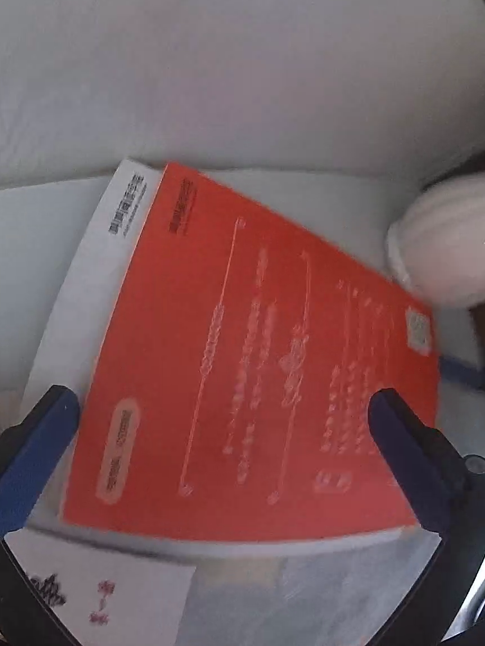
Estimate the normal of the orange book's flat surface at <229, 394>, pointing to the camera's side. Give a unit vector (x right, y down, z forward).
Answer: [0.53, -0.25, -0.81]
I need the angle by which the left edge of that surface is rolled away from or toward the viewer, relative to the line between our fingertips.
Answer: toward the viewer by 28 degrees
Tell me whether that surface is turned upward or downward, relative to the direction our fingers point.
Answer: upward
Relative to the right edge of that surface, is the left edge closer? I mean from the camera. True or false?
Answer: true
